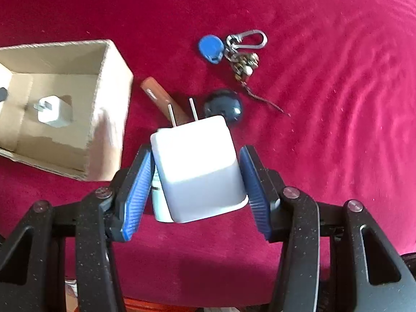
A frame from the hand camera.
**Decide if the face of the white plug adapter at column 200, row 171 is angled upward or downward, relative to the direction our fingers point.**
up

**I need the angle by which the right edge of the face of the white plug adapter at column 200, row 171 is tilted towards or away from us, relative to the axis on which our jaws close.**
1° towards

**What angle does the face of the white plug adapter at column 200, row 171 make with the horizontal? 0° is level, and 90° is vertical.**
3°

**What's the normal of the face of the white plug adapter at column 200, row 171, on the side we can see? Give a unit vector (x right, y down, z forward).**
(0.03, -0.08, -1.00)

